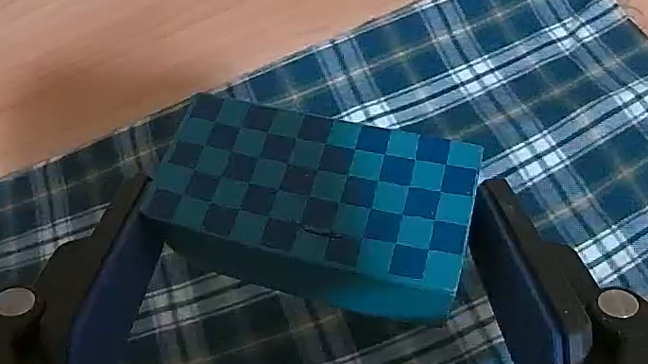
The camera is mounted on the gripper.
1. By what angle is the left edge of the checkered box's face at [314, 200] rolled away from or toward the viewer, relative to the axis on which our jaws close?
6° away
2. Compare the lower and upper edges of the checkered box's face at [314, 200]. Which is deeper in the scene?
upper
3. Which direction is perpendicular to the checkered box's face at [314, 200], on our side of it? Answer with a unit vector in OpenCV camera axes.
(-0.08, -0.47, -0.88)
